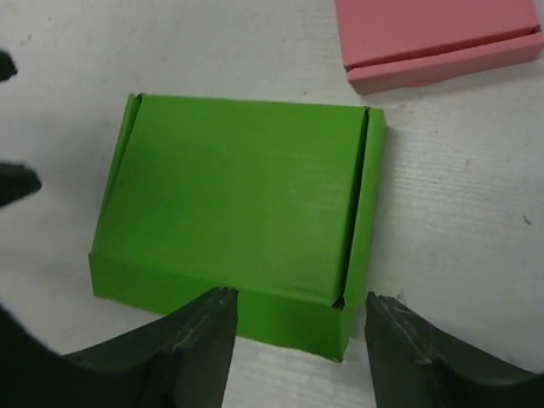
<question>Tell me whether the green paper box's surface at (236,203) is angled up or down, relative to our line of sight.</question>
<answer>Up.</answer>
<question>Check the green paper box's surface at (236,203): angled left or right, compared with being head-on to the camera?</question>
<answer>Left.</answer>
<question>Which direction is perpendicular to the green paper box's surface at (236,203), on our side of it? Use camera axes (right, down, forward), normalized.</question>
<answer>(-0.39, -0.17, -0.91)</answer>
